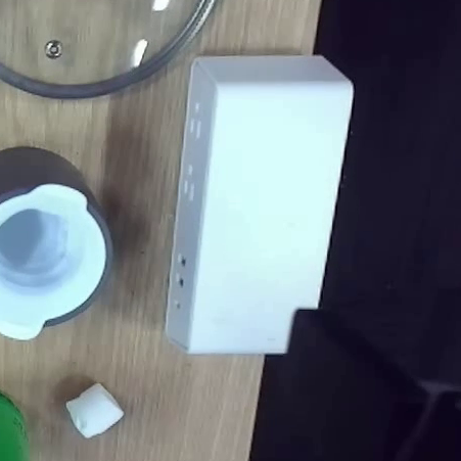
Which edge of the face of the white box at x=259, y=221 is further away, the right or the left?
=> right
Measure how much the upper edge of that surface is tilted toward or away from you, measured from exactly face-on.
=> toward by 19°
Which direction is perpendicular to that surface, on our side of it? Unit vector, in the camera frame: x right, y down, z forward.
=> (0.29, 0.33, -0.90)
